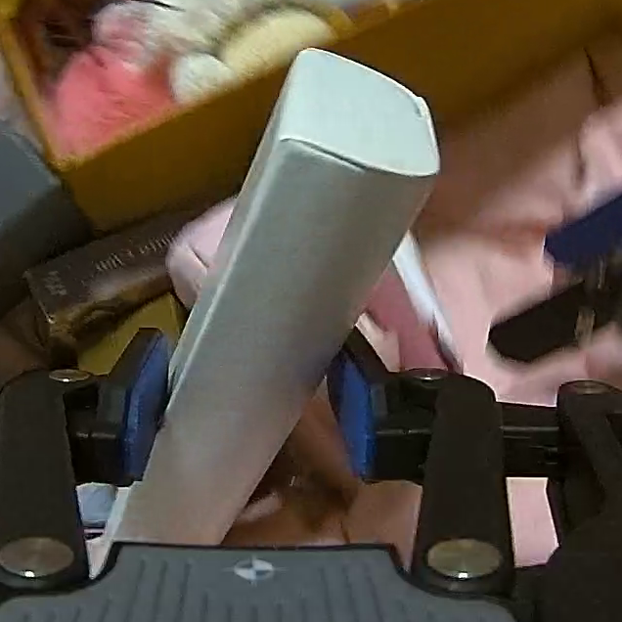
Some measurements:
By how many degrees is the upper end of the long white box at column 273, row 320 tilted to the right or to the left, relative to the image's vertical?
To the right by 27 deg.
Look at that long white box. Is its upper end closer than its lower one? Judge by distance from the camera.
Yes.
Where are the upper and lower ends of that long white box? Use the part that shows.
column 391, row 79 and column 149, row 555
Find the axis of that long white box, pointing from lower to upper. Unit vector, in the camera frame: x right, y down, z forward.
(0.40, -0.75, -0.53)
